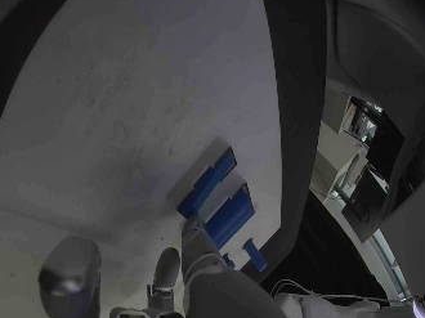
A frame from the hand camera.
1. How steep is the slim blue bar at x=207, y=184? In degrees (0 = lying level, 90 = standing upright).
3 degrees.
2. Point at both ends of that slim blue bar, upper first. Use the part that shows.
x=234, y=153 and x=181, y=215
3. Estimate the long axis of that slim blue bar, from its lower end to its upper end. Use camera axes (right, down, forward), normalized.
(0.72, -0.69, 0.09)
